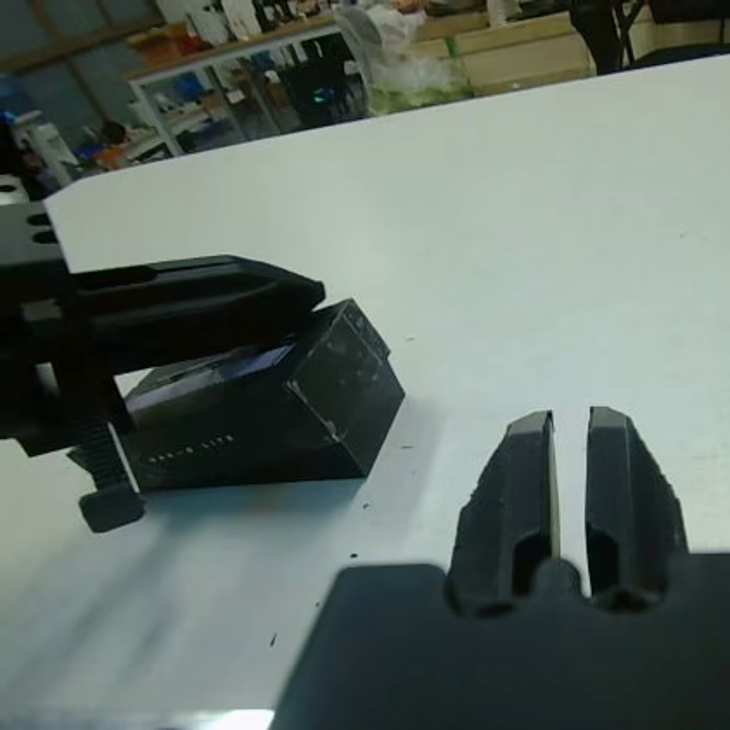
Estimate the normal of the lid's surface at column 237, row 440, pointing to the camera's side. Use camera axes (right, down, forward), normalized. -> [-0.36, 0.54, -0.76]
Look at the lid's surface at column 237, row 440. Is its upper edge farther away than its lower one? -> no
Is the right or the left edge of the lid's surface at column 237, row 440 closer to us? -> right
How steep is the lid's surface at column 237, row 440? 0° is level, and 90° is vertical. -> 84 degrees
